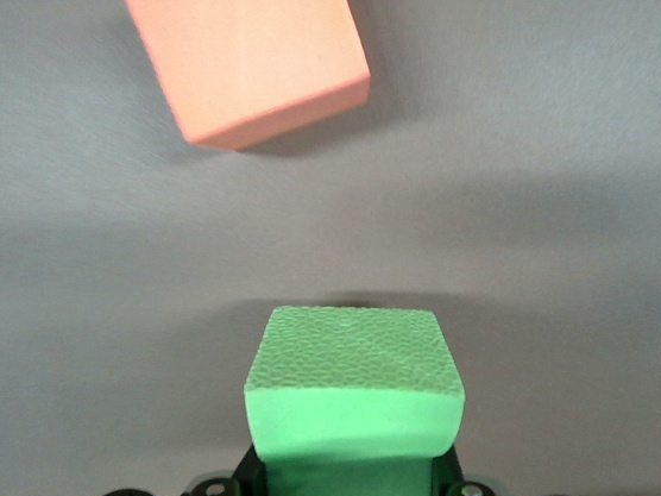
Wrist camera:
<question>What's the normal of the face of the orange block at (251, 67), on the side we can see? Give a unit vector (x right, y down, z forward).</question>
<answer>x=-0.04, y=0.18, z=-0.98</answer>
